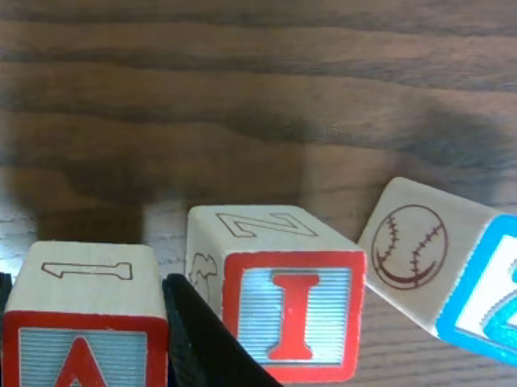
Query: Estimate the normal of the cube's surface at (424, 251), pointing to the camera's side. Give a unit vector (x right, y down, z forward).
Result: (-0.83, -0.33, -0.46)
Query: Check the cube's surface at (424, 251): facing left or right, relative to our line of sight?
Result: Left
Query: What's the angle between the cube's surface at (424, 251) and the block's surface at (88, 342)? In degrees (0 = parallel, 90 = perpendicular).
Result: 86°
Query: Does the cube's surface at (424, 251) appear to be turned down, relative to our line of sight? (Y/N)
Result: N
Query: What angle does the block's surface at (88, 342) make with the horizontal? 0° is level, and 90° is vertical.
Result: 3°
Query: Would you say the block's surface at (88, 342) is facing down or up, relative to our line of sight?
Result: Down
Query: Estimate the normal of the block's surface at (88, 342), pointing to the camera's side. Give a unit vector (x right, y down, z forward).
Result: (0.31, 0.27, -0.91)
